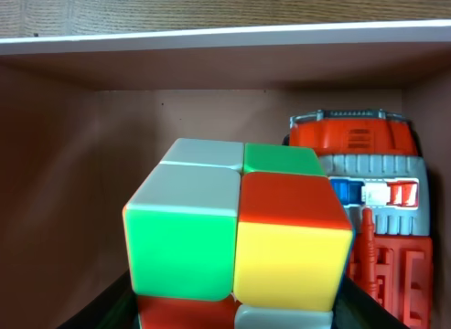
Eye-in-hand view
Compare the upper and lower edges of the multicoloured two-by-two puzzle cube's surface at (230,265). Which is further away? The lower edge
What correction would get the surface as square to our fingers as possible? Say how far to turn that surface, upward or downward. Turn it downward by 2 deg
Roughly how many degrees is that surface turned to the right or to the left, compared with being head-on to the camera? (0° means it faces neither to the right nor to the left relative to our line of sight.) To the left by 6 deg
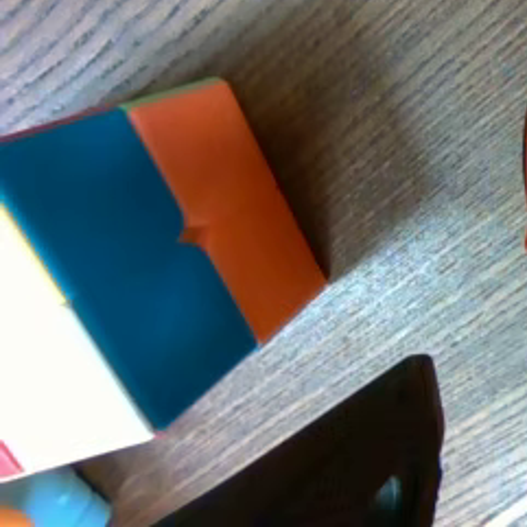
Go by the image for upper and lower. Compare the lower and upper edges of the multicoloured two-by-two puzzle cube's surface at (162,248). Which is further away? The upper edge
